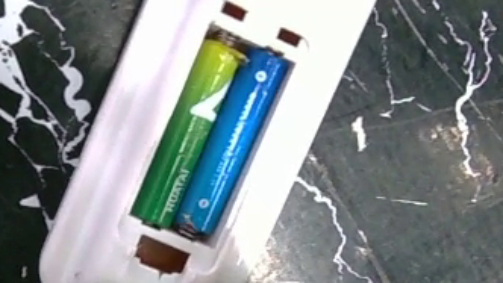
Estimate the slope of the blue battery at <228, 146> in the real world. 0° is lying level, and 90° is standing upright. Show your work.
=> Ends: lower <189, 236>; upper <270, 51>
Axis, upper to lower (right, down, forward): x=-0.39, y=0.92, z=-0.07
Up: x=0.30, y=0.05, z=-0.95
Result: 0°
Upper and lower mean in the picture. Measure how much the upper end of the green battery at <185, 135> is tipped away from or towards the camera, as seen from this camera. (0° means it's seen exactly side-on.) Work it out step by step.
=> Ends: upper <222, 41>; lower <149, 224>
Axis, lower to upper (right, down, forward): x=0.37, y=-0.93, z=0.06
Result: Away from the camera by 2°
